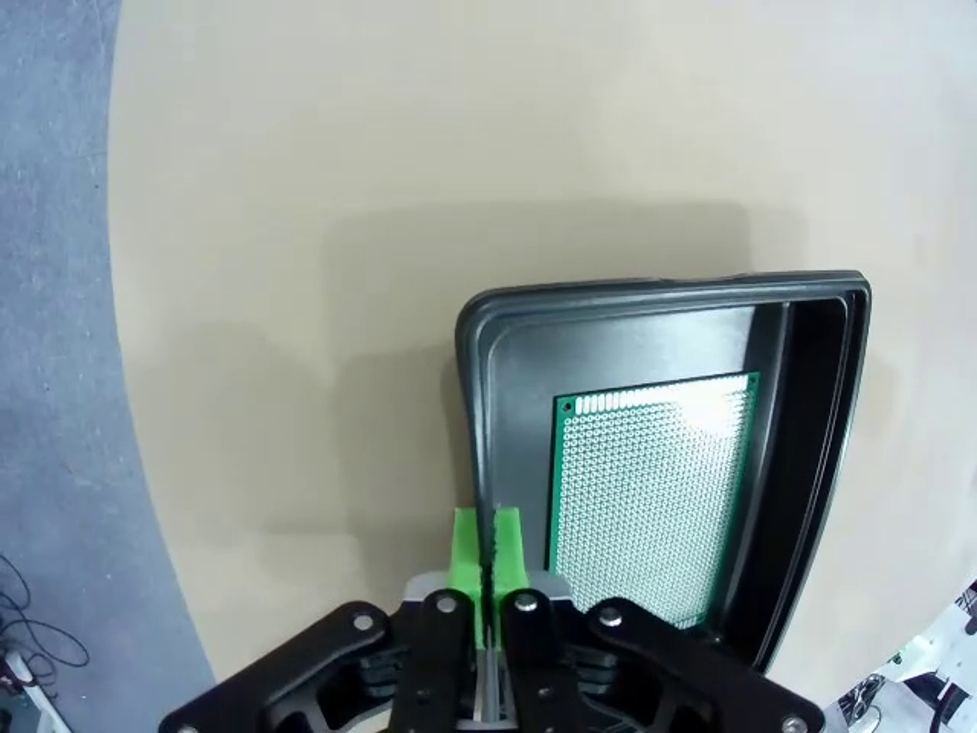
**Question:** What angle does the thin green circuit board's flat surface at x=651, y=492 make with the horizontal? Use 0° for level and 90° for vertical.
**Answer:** 3 degrees

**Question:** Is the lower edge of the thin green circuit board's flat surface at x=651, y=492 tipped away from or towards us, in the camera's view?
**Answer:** away

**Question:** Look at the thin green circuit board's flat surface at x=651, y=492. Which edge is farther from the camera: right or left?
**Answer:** right

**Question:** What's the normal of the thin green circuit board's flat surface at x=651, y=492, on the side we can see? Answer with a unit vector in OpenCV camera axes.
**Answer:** (0.27, 0.31, -0.91)

